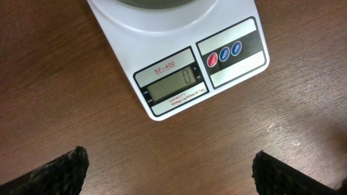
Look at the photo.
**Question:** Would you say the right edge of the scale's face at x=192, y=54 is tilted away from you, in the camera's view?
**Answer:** Yes.

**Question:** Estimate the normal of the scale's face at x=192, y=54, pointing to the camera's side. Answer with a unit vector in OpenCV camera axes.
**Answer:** (0.12, 0.25, -0.96)

